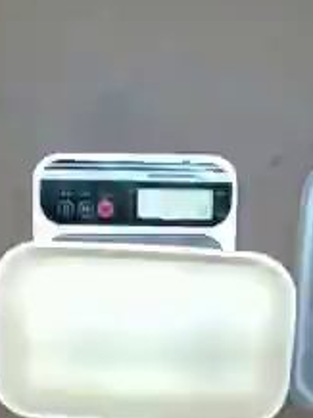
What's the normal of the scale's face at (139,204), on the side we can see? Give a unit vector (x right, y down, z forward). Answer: x=0.01, y=-0.04, z=-1.00
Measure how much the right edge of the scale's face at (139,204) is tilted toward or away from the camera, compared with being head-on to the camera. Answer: 1° toward the camera
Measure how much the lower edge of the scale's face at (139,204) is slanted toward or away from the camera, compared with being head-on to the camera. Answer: 3° toward the camera
